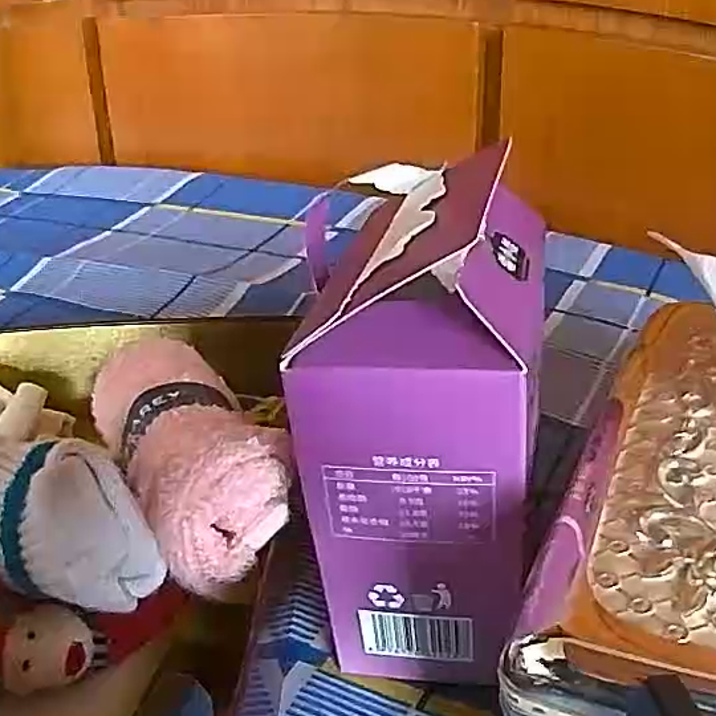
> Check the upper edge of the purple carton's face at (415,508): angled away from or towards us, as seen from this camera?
towards
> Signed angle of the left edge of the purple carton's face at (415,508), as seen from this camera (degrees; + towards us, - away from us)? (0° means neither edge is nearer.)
-11
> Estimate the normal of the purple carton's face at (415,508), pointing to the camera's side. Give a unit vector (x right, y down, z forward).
x=-0.21, y=0.49, z=-0.85
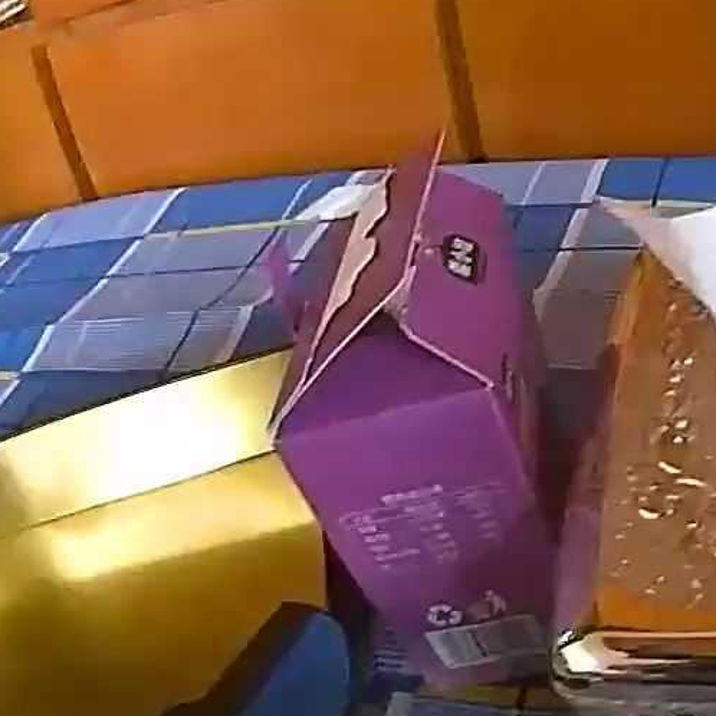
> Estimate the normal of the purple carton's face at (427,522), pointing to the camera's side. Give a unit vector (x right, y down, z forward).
x=-0.12, y=0.58, z=-0.81
